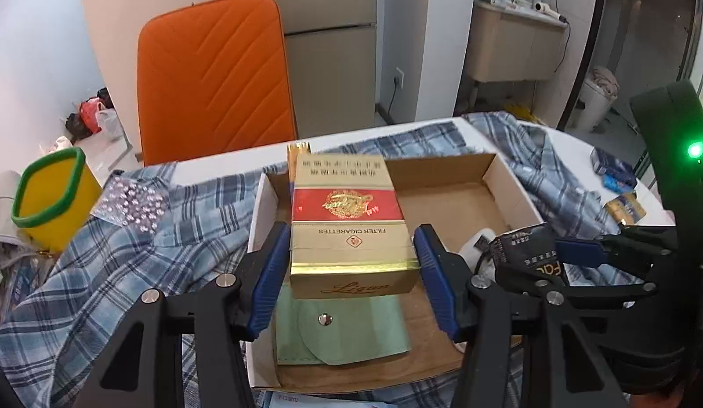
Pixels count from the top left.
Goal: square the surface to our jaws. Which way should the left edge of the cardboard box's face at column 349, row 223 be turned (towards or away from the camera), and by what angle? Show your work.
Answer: Normal (right, down, forward): (0.11, -0.70, -0.71)
Line between the fingertips: (1.00, 0.00, 0.02)
Result: Turn it 6° away from the camera
